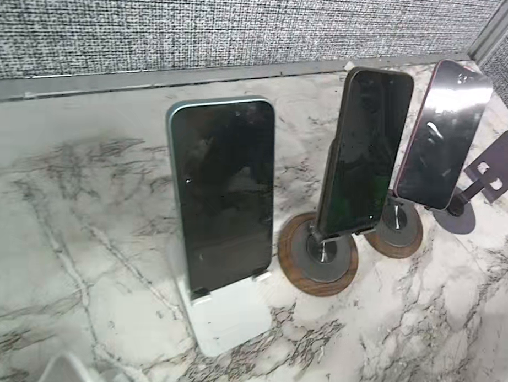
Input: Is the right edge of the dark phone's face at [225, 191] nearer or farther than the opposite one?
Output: Farther.
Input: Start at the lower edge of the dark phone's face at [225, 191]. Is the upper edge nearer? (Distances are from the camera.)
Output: Yes.
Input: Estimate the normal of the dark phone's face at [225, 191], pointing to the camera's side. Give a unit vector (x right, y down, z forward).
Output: (0.41, 0.46, -0.78)
